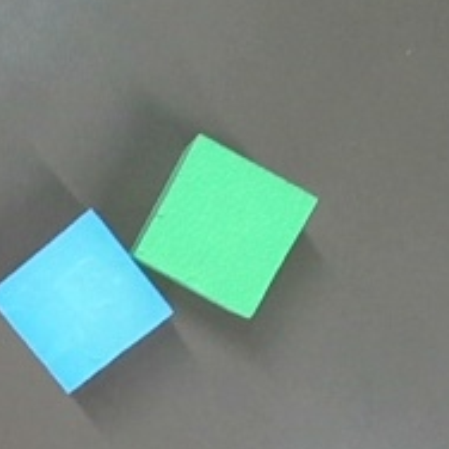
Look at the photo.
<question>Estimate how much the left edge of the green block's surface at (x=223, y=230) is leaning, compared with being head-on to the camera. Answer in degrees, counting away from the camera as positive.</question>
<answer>-7</answer>
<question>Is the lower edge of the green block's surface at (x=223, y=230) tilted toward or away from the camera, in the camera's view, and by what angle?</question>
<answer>Toward the camera by 1 degree.</answer>
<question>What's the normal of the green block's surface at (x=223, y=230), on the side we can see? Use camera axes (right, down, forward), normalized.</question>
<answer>x=0.12, y=-0.02, z=-0.99</answer>
